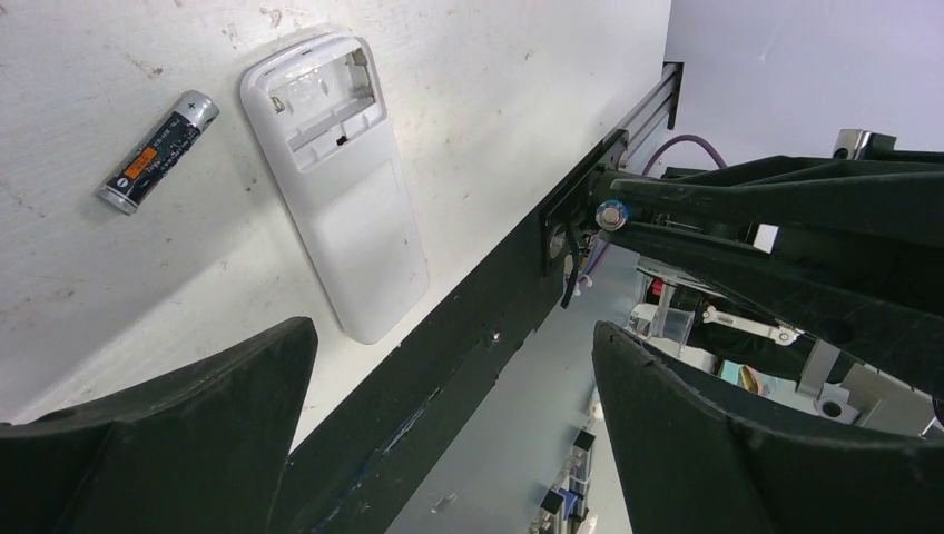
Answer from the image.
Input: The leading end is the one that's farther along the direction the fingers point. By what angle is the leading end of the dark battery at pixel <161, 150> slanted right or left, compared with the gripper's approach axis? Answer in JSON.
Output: {"direction": "right", "degrees": 29}
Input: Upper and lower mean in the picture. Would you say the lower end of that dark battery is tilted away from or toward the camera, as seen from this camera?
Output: toward
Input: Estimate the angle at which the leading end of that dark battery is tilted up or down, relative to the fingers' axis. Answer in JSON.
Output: {"direction": "up", "degrees": 17}
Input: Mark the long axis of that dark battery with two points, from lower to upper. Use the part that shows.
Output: <111, 204> and <209, 97>
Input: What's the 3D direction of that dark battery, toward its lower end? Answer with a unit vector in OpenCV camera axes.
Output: [-0.47, 0.82, -0.34]
